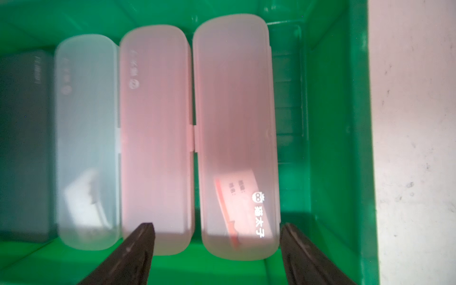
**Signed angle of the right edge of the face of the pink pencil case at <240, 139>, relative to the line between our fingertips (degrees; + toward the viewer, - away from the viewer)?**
6

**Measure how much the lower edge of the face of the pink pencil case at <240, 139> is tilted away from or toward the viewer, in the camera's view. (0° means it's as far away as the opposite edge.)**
toward the viewer by 4 deg

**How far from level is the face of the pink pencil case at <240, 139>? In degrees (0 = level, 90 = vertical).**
2 deg

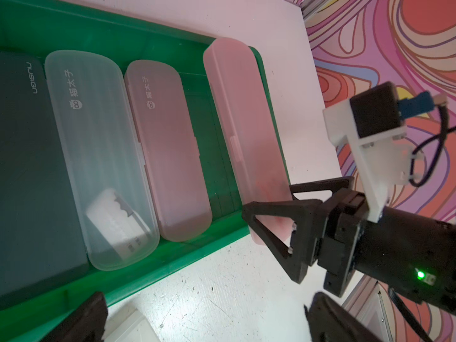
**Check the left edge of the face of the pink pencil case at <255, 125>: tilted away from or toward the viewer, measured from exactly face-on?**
toward the viewer

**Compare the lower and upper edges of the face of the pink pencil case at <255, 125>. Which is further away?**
the upper edge

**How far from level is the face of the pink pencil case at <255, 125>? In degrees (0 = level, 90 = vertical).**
5 deg

